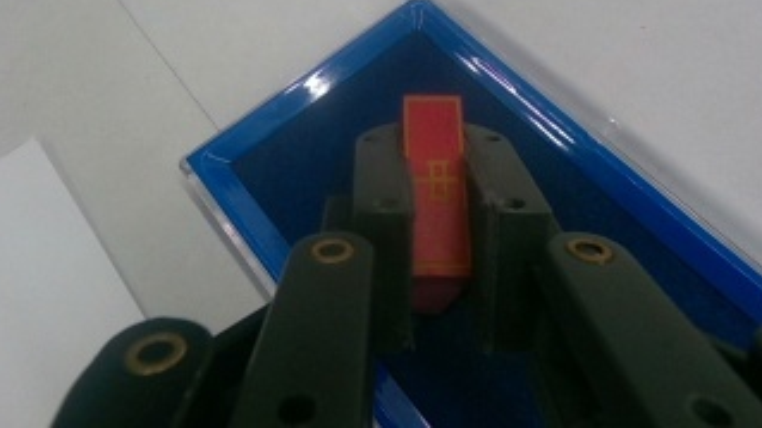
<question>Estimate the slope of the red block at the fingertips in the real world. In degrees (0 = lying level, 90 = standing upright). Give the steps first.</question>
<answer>Ends: upper column 433, row 93; lower column 444, row 312
Axis, lower to upper (right, down, forward): x=0.00, y=-0.94, z=0.33
Up: x=-0.07, y=-0.33, z=-0.94
Result: 0°</answer>
